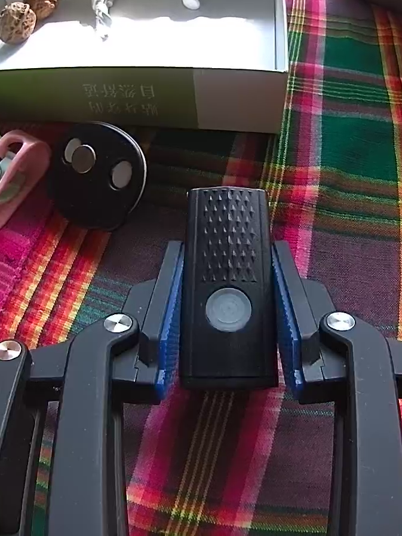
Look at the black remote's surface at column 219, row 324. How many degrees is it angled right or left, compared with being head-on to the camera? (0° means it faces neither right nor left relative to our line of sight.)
left by 2°
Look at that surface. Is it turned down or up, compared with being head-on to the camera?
up
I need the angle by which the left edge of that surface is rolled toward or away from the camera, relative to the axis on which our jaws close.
away by 2°
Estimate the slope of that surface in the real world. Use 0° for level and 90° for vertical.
3°
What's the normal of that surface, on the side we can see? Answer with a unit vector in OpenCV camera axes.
x=-0.08, y=-0.32, z=-0.94
